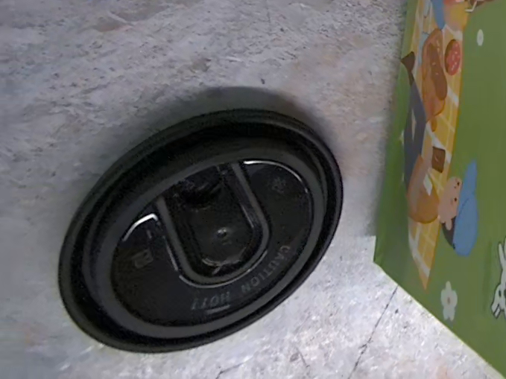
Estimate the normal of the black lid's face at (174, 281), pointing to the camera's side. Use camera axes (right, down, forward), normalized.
(0.12, 0.26, -0.96)

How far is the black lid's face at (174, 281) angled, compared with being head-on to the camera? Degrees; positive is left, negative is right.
-4

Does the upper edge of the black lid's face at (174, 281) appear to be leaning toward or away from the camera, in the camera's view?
toward

